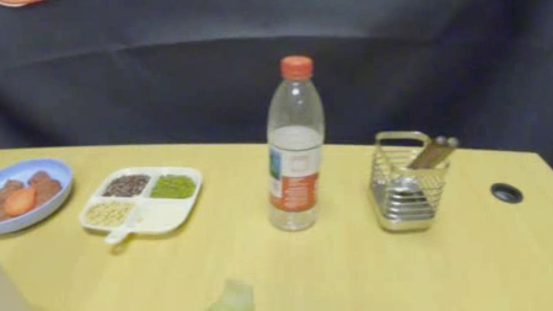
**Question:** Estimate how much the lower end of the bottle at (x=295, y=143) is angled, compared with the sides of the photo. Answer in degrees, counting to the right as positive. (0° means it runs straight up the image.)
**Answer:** -1

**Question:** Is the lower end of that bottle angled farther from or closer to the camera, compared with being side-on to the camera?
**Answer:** Farther from the camera

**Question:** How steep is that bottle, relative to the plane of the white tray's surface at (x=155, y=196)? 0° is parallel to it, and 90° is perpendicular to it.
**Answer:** 81°

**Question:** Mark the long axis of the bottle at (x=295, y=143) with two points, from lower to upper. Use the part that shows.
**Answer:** (x=292, y=230) and (x=296, y=55)

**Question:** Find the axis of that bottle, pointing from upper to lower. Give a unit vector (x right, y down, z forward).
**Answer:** x=-0.01, y=0.93, z=0.38

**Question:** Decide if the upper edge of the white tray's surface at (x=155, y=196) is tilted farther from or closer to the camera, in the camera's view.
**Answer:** Farther from the camera

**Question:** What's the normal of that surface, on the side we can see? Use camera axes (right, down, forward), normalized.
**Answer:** x=-0.02, y=-0.86, z=-0.51

